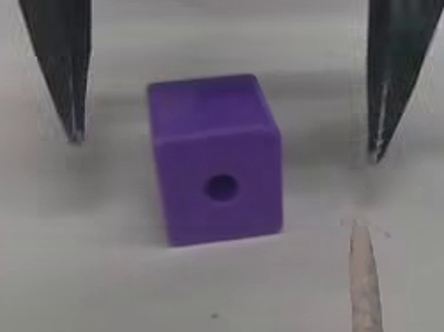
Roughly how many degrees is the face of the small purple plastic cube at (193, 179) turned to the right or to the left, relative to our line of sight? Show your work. Normal (right, down, forward): x=0.09, y=0.42, z=-0.91
Result: 4° right.
